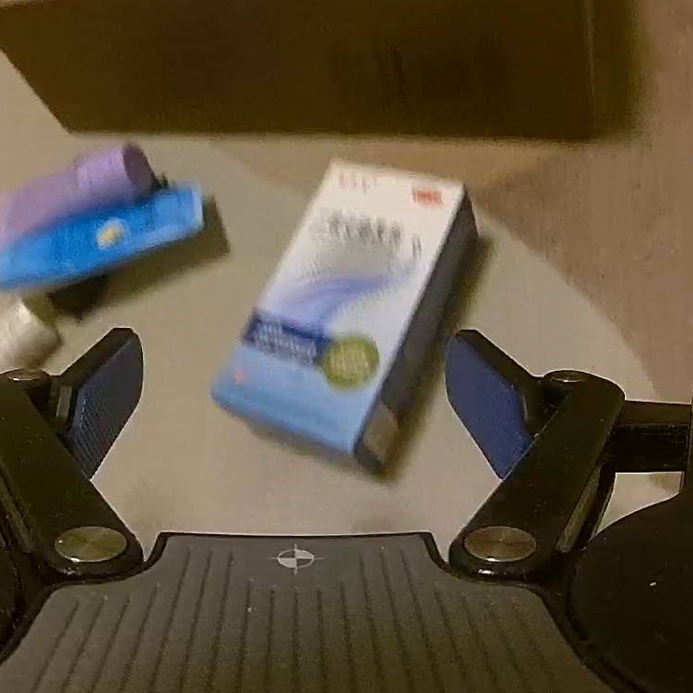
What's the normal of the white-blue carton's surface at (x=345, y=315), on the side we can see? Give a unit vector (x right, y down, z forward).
x=-0.27, y=-0.41, z=-0.87

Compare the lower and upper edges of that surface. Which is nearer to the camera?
Lower.

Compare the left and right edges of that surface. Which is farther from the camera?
Left.

